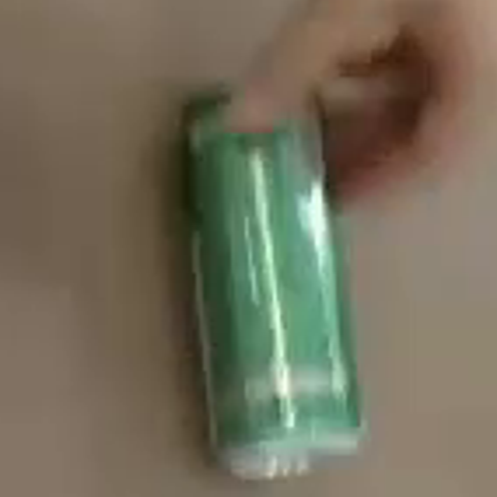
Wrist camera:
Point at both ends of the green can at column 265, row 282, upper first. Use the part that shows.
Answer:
column 237, row 91 and column 295, row 474
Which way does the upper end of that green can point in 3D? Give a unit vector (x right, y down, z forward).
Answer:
x=-0.14, y=-0.94, z=0.30
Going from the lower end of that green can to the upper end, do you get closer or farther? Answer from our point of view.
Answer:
farther
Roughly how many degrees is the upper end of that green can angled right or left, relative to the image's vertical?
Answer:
left by 8 deg
